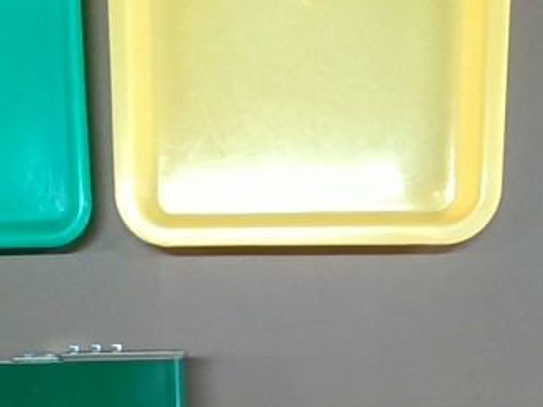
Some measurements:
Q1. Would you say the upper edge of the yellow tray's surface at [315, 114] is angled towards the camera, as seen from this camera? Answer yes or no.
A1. no

